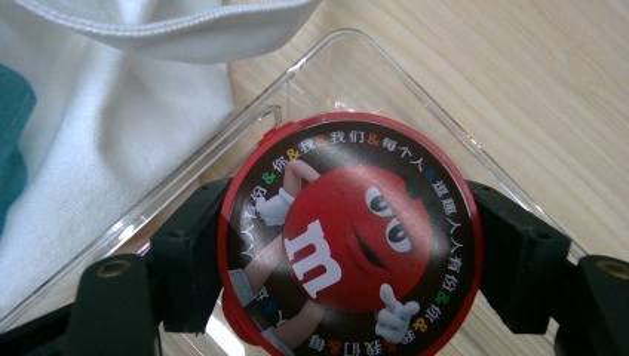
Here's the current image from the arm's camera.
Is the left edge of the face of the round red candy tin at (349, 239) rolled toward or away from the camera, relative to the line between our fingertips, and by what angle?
2° away from the camera
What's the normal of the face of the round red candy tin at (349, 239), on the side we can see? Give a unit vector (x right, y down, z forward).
[-0.02, -0.09, -1.00]
